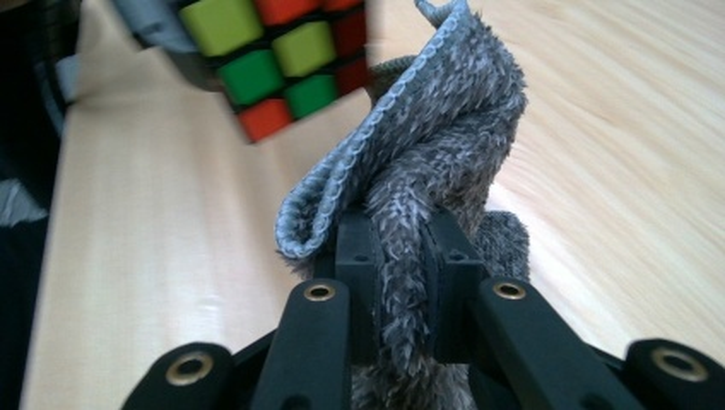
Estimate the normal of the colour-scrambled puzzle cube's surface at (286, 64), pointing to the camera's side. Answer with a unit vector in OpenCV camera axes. (0.54, 0.62, -0.57)
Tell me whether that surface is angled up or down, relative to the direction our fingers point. down
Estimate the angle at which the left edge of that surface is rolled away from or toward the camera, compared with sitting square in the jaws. toward by 33°
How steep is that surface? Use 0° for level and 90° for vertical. 85°
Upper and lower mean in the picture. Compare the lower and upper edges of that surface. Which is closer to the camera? upper
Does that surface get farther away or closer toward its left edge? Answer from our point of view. closer
